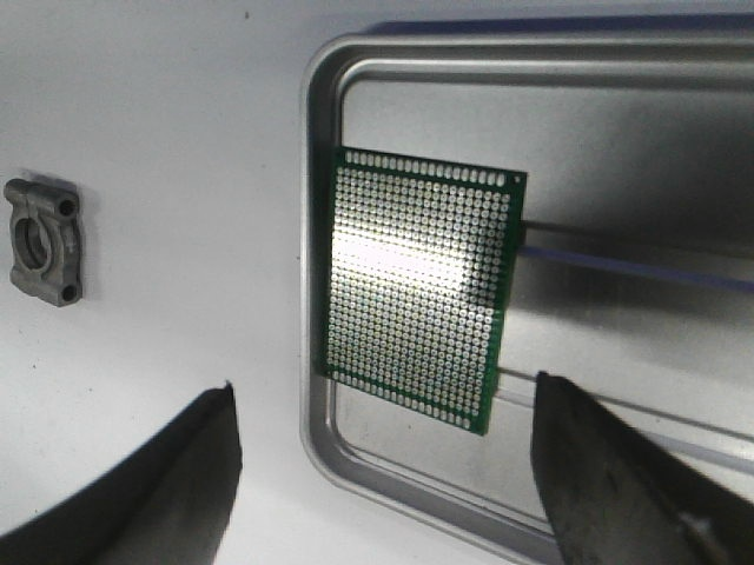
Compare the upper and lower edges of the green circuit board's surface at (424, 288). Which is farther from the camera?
lower
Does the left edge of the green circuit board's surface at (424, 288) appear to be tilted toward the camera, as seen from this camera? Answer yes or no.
no
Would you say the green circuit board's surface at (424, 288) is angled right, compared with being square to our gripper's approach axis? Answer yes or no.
no
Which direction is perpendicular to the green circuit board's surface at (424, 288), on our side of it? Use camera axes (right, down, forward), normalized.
(-0.50, 0.26, -0.83)
